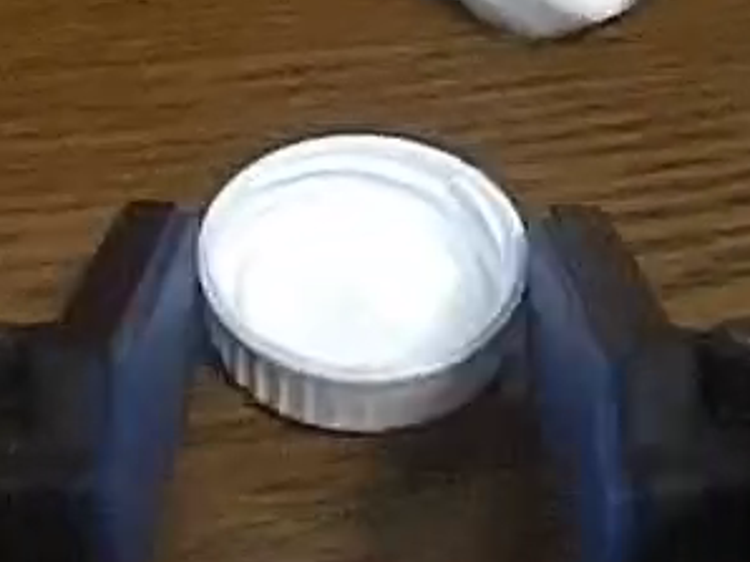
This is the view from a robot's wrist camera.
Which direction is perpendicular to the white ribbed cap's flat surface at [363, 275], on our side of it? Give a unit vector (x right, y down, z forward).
(0.00, -0.38, -0.92)
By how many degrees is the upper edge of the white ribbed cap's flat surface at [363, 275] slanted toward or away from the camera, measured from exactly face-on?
Away by 23 deg
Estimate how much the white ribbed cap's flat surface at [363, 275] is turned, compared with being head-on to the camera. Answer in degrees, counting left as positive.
0
